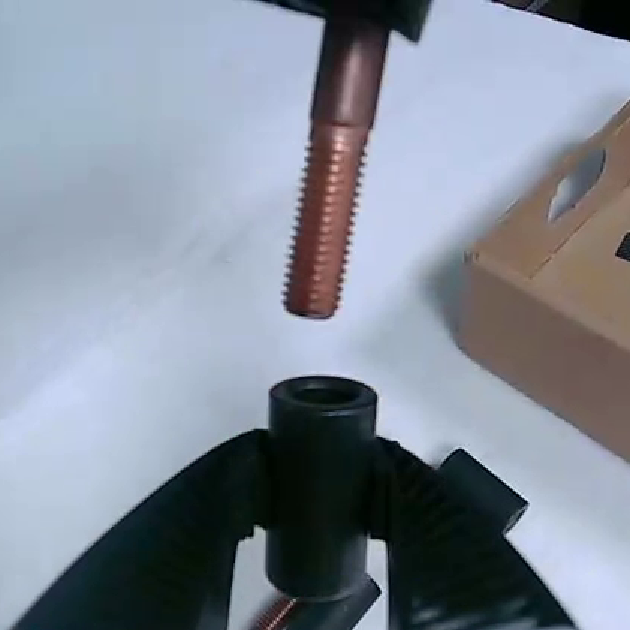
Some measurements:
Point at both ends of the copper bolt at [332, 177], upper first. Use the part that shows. [359, 19] and [309, 317]
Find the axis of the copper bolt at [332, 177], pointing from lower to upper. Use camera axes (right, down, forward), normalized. [0.17, -0.97, -0.17]
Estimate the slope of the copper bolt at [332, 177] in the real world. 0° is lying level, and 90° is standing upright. 44°.
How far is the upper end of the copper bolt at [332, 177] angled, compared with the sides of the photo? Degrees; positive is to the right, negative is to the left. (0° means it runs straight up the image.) 10
